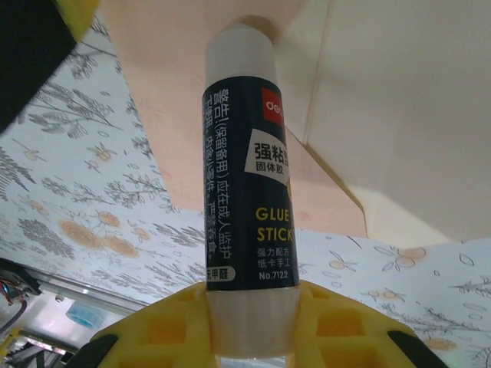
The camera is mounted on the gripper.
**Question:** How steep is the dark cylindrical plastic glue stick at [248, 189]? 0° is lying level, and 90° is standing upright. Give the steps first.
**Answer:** Ends: lower [261, 357]; upper [236, 24]
Axis, upper to lower (right, down, forward): (0.07, 0.98, -0.20)
Up: (-0.29, 0.67, -0.68)
Result: 50°

